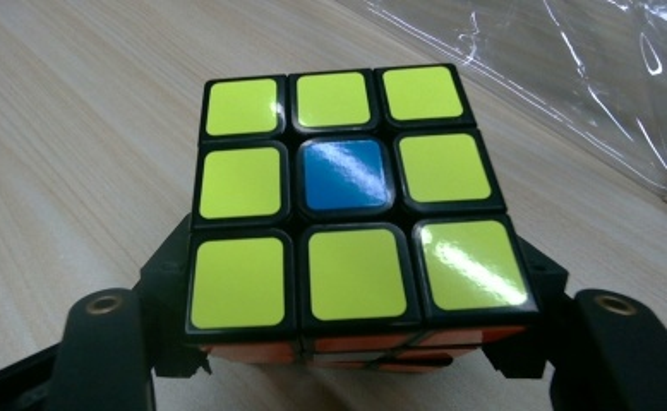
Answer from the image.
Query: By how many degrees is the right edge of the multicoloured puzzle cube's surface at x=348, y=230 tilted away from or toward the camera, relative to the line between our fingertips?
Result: 4 degrees toward
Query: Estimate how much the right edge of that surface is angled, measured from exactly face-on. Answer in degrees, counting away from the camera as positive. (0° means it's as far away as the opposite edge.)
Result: 3
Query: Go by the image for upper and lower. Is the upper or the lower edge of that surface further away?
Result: upper
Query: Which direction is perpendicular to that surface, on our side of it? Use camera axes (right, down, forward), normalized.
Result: [0.01, -0.45, -0.89]
